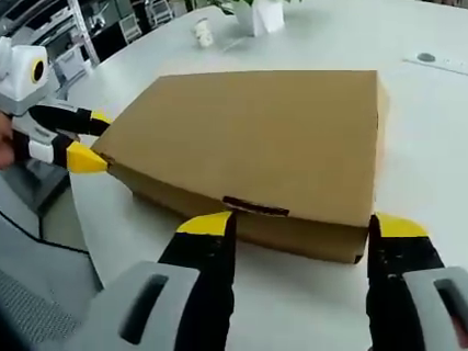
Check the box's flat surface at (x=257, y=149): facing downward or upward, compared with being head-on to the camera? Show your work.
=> Normal (right, down, forward): [-0.36, -0.59, -0.72]
Result: Up.
